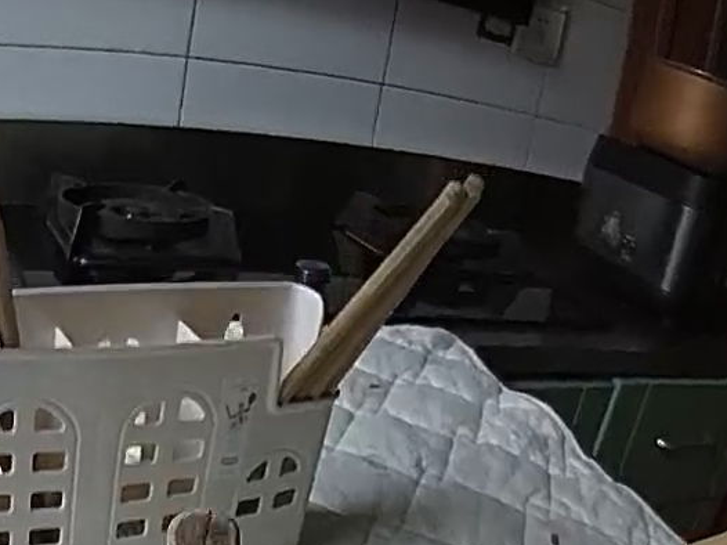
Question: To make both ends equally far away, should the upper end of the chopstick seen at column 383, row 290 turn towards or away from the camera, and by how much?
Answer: turn it 28 degrees away from the camera

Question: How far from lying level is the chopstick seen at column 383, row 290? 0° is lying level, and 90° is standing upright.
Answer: 63 degrees

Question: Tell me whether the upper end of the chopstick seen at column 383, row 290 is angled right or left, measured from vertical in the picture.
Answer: right

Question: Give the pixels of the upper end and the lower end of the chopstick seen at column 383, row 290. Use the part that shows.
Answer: column 476, row 174 and column 289, row 407

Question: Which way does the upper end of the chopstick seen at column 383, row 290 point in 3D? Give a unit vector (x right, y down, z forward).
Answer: [0.54, -0.70, -0.46]

